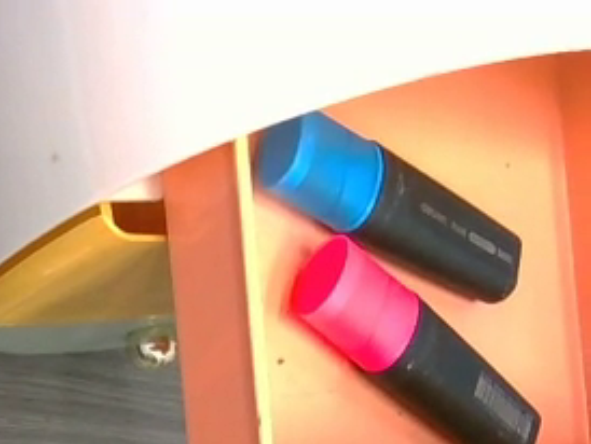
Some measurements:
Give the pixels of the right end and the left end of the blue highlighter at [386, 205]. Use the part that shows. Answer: [521, 280] and [261, 135]
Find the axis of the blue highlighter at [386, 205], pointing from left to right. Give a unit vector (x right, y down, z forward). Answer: x=0.66, y=0.38, z=0.65
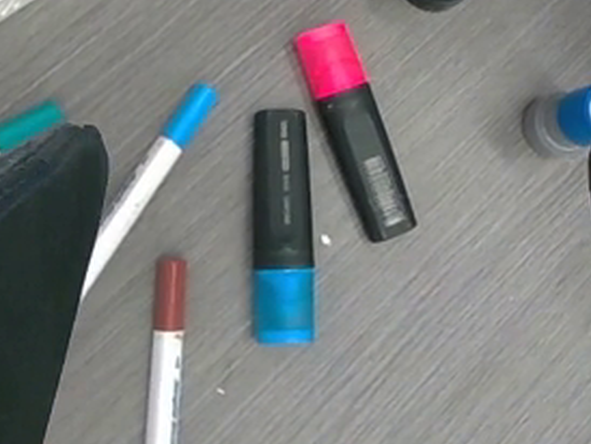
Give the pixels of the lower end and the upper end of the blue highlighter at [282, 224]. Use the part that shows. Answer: [285, 345] and [279, 110]
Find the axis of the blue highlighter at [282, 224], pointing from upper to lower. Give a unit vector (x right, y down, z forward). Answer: x=0.04, y=1.00, z=-0.08
